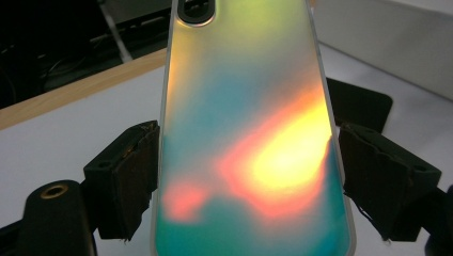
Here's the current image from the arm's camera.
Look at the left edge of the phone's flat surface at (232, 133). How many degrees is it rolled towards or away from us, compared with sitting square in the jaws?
1 degree away

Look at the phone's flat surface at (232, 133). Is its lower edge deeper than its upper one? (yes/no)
No

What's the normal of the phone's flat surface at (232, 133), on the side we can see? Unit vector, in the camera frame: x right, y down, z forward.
(-0.02, -0.33, -0.94)

